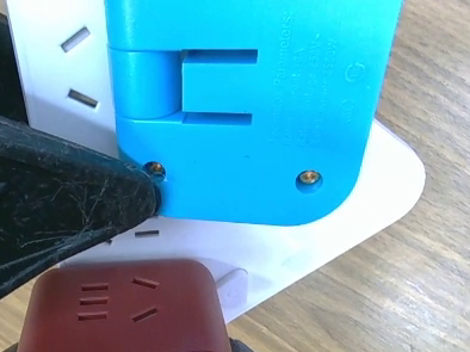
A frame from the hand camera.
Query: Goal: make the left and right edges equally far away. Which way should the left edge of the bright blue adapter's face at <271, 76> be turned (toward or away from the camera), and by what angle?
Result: turn it toward the camera by 3 degrees
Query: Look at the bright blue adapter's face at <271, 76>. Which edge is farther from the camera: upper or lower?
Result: lower
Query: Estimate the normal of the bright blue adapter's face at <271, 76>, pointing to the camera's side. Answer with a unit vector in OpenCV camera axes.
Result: (-0.12, 0.40, -0.91)
